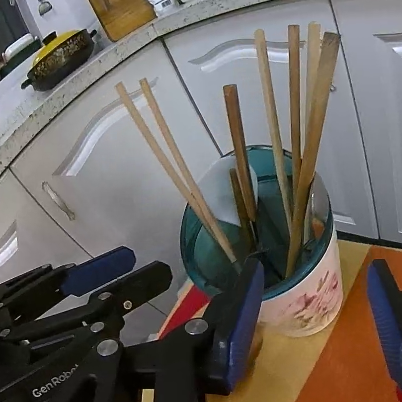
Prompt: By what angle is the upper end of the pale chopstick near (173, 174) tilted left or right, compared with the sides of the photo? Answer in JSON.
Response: {"direction": "left", "degrees": 35}

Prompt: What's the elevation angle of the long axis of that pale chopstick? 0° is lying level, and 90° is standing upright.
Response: 77°

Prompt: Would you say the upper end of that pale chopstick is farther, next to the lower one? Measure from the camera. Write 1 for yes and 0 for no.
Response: 0

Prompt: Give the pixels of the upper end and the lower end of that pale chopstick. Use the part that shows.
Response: (116, 84) and (238, 260)

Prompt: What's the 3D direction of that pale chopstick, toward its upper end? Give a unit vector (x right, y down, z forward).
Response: [-0.55, -0.75, -0.37]

